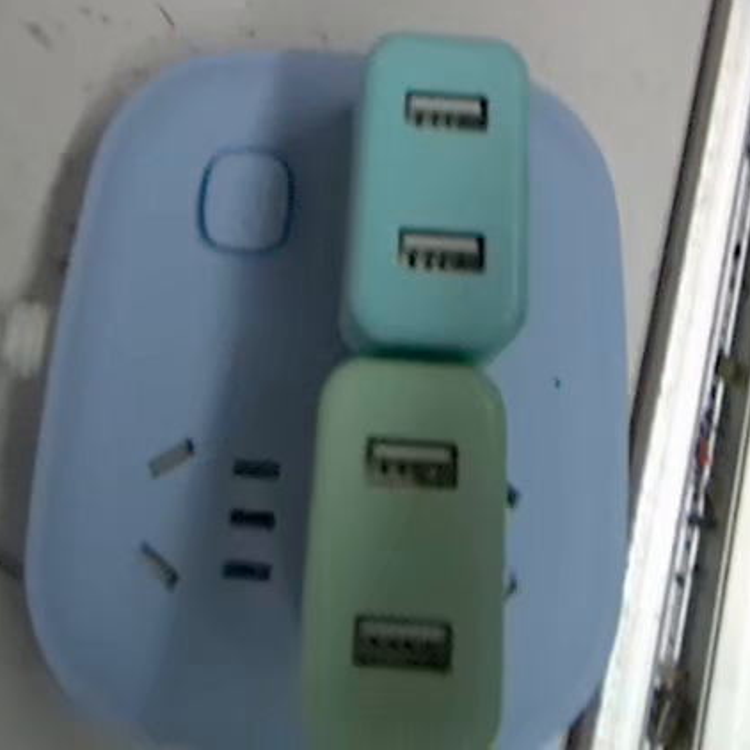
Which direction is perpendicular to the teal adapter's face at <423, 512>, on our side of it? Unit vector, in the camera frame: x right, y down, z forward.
(0.00, -0.07, -1.00)
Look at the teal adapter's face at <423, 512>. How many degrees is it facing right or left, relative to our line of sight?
Right by 2°
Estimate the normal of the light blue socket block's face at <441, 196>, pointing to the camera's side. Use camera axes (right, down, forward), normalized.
(0.04, -0.02, -1.00)
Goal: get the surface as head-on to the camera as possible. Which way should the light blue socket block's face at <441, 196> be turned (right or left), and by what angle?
Turn it left by 5°
